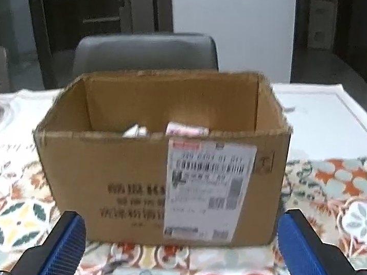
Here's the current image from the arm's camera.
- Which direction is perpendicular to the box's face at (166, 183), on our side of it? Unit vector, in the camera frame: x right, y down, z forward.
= x=-0.05, y=0.55, z=-0.83
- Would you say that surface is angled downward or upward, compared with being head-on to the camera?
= Down
